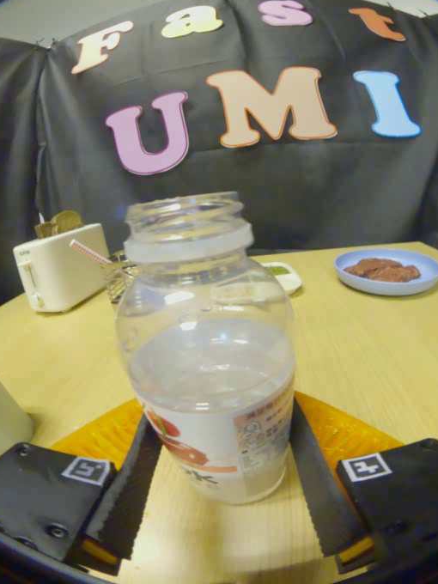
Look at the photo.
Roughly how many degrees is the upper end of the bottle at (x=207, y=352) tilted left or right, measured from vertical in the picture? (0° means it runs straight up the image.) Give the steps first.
Ends: upper (x=178, y=197); lower (x=246, y=502)
Result: 13° left.

